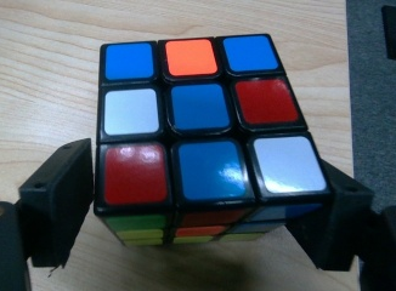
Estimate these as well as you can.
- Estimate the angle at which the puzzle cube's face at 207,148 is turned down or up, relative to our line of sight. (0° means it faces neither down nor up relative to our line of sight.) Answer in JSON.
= {"direction": "up", "degrees": 27}
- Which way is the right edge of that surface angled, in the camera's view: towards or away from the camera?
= Away.
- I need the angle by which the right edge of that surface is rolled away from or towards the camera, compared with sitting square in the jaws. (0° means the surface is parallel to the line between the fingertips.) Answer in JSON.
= {"direction": "towards", "degrees": 1}
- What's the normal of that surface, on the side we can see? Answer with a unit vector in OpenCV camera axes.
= [0.13, -0.46, -0.88]
